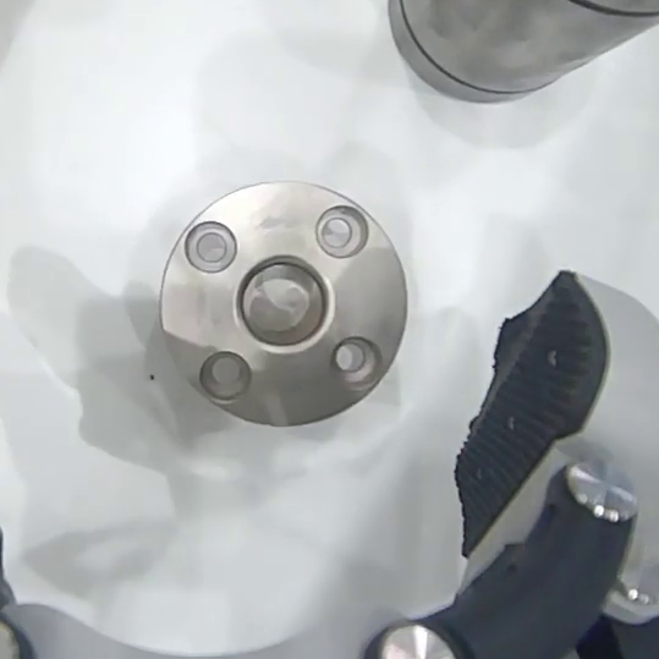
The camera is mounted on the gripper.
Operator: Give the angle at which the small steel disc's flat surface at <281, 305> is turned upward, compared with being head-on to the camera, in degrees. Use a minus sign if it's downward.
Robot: -3
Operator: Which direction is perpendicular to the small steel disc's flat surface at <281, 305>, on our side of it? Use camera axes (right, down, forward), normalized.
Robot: [0.12, 0.09, -0.99]
